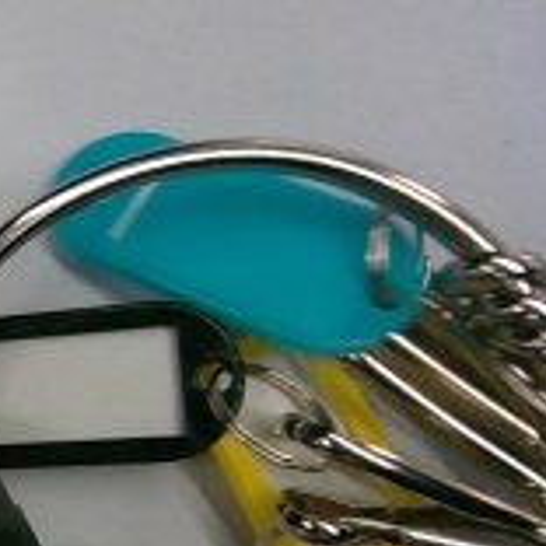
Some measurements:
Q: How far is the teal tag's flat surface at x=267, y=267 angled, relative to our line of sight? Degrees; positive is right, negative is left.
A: 18
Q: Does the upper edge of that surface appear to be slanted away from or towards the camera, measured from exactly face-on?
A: Away from the camera.
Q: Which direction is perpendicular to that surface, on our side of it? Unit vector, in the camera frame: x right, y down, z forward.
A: x=0.30, y=-0.33, z=-0.90
